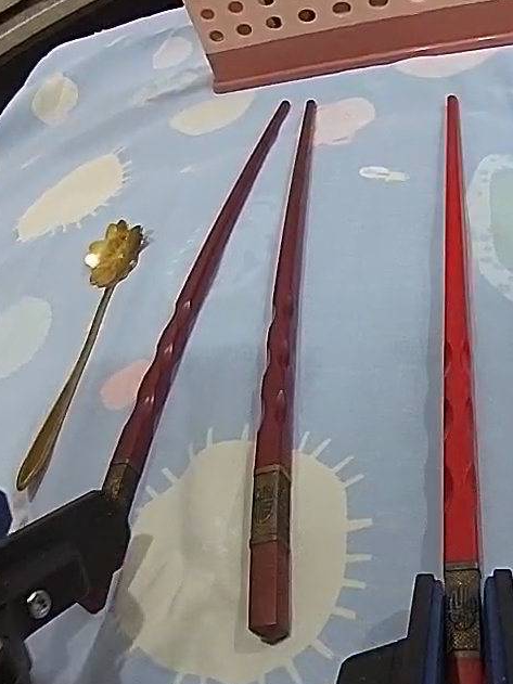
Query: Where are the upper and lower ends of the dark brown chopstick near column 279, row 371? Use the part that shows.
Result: column 311, row 101 and column 269, row 643
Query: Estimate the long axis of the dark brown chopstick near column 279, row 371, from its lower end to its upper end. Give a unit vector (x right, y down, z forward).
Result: x=0.08, y=-0.69, z=0.72
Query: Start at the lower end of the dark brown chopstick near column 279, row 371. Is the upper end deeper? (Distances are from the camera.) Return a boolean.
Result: True
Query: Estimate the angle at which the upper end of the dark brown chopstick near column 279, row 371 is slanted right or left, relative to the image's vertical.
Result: Right by 4°.
